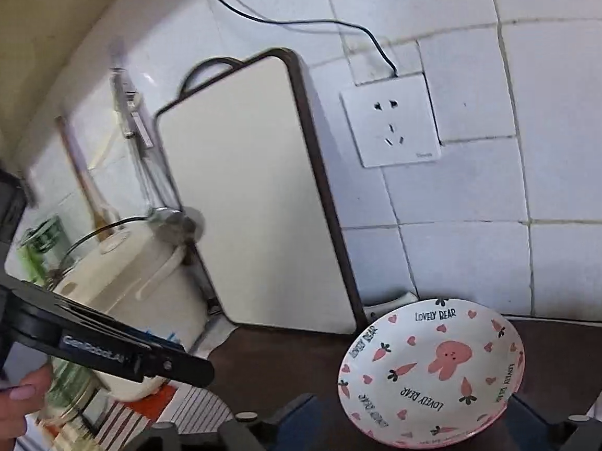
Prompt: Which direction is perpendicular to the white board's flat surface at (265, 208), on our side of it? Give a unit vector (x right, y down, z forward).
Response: [-0.55, 0.42, -0.73]

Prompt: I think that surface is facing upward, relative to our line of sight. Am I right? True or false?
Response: false

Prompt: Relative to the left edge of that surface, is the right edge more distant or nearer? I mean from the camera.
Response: nearer

